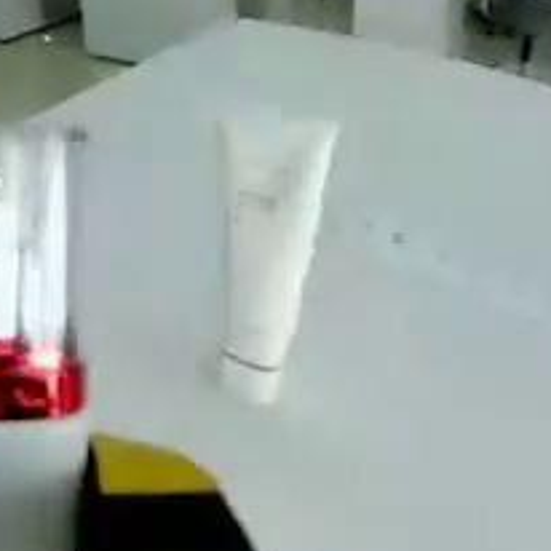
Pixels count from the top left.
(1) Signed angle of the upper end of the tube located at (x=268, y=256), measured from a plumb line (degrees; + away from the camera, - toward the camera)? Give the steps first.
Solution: Ends: upper (x=278, y=108); lower (x=245, y=401)
Axis, lower to upper (right, down, forward): (0.10, -0.81, -0.57)
Up: (0.11, -0.77, -0.63)
Result: 4
